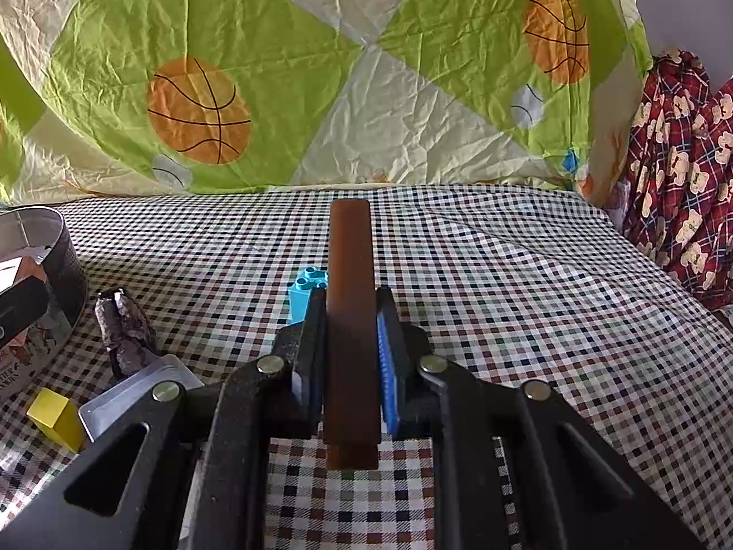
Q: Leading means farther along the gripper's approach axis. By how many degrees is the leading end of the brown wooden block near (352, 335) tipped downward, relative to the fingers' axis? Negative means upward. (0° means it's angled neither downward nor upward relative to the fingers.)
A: -31
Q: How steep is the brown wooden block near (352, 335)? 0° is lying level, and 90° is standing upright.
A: 23°.
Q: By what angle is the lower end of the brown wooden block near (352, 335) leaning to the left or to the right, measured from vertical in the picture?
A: 0°.
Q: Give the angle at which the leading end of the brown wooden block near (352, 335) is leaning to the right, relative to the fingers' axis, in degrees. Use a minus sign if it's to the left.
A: 1
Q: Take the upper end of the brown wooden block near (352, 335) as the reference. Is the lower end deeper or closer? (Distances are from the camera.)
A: Closer.
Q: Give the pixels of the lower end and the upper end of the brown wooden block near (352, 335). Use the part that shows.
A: (351, 470) and (352, 199)
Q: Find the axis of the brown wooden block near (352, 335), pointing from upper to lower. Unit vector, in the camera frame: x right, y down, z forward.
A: [0.02, 0.84, -0.54]
